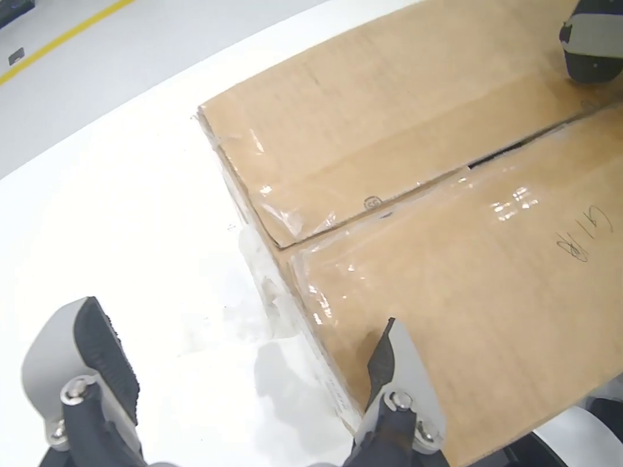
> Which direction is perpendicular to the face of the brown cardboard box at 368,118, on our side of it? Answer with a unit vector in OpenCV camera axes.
x=0.04, y=-0.44, z=-0.90
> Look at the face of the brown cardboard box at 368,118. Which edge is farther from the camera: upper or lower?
Upper
